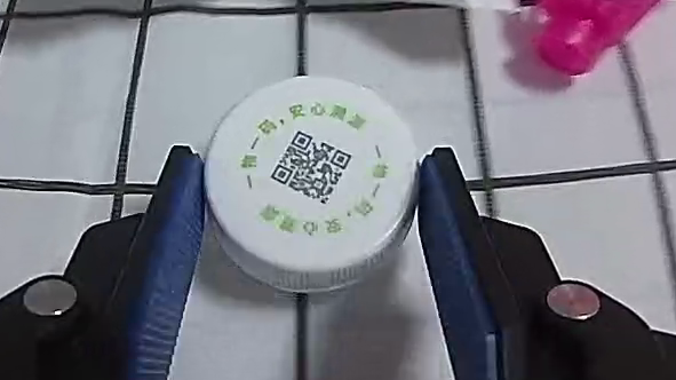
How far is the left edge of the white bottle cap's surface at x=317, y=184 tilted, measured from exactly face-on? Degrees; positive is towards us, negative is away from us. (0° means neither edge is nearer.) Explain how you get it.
Normal (right, down, forward): (0.06, -0.30, -0.95)
Result: 2
